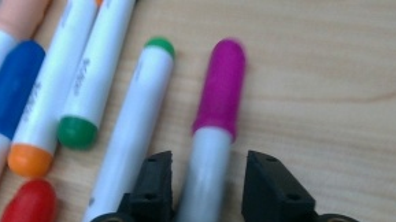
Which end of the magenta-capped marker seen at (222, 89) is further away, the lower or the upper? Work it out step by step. Ends: upper (232, 39); lower (213, 135)
Axis, lower to upper (right, down, forward): x=0.18, y=-0.78, z=0.59
Result: upper
